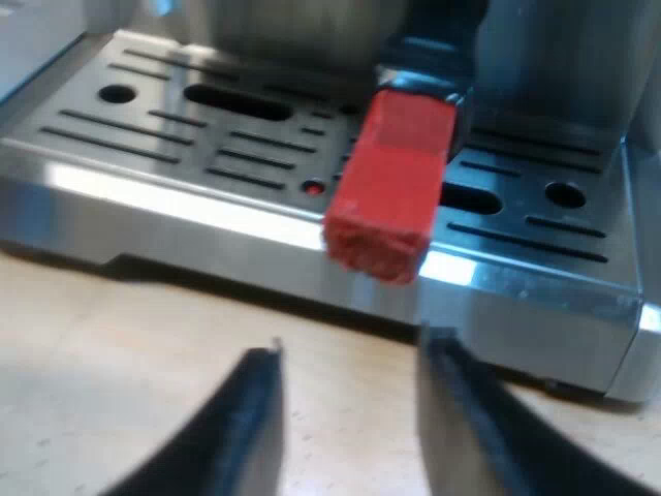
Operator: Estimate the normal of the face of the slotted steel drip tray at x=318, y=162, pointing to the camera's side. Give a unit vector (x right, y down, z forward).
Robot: (0.08, -0.71, -0.70)
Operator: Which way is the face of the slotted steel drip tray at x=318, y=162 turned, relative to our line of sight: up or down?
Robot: up
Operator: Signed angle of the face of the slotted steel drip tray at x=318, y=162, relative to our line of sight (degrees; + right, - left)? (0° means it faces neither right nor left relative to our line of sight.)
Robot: 6
